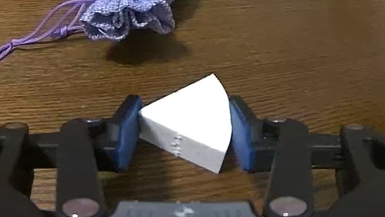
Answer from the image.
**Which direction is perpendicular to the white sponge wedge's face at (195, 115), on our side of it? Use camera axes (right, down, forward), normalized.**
x=0.11, y=-0.60, z=-0.79

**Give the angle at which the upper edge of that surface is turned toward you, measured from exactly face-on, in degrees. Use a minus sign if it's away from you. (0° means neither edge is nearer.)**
-36

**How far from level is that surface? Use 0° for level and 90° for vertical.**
1 degree

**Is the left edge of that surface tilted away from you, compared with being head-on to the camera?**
No

